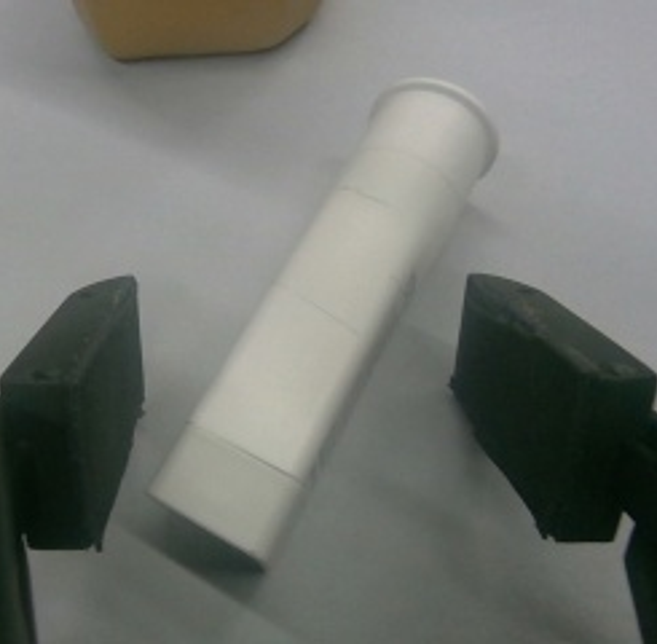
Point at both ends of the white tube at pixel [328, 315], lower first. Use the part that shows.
[200, 526] and [463, 91]
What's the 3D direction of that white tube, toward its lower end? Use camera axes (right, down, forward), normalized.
[-0.47, 0.78, -0.42]
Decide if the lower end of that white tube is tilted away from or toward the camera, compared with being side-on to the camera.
Toward the camera.
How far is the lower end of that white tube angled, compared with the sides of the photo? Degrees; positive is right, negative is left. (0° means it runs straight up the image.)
-31
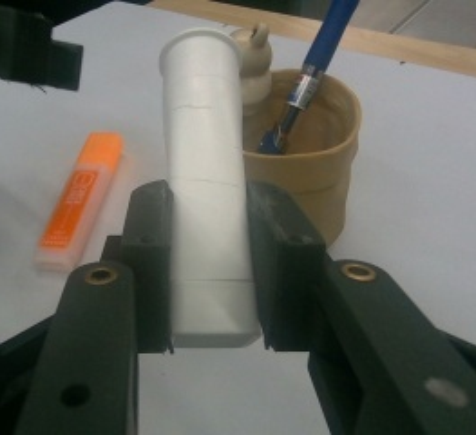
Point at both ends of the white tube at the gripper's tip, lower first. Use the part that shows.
[215, 346] and [200, 29]
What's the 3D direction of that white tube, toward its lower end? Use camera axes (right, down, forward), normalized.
[0.07, 0.90, -0.43]
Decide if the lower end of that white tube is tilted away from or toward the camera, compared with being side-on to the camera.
Toward the camera.
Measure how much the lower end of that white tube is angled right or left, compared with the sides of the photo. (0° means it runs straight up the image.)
Right by 3 degrees.
